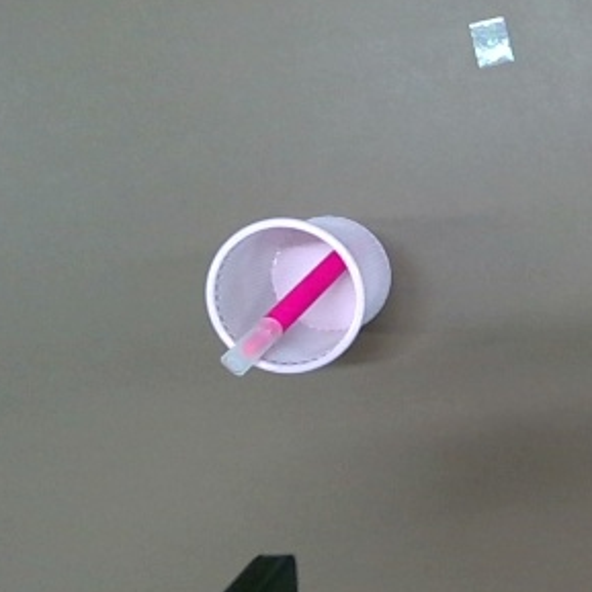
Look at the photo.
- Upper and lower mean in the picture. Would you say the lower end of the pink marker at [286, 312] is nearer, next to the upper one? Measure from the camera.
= yes
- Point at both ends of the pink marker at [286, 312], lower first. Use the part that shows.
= [229, 370] and [341, 256]
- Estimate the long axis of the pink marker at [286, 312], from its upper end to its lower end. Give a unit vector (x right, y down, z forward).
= x=-0.59, y=0.62, z=-0.52
